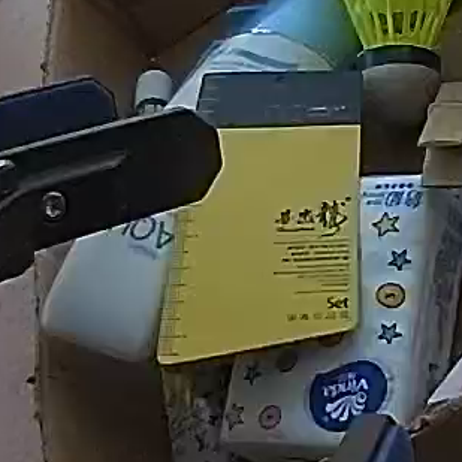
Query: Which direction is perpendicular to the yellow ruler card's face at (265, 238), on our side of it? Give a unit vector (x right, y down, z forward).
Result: x=-0.20, y=-0.62, z=-0.76
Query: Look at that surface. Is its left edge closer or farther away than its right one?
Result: Farther away.
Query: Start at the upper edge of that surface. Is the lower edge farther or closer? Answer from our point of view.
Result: Closer.
